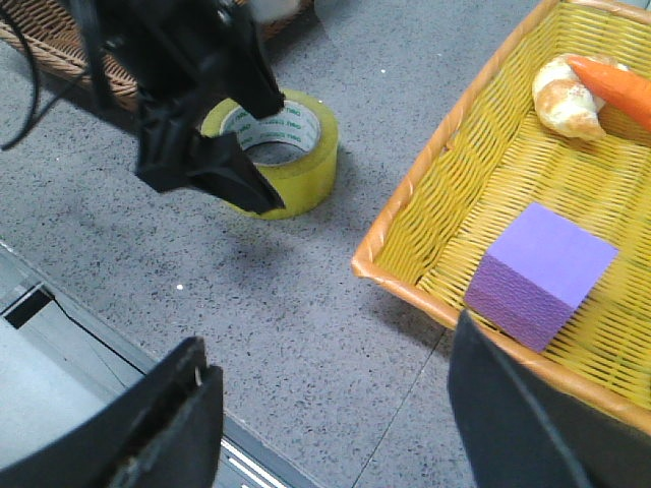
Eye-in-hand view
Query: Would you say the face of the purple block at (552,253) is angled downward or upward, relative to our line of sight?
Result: up
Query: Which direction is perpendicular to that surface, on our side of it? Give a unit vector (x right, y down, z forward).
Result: x=0.03, y=-0.60, z=-0.80
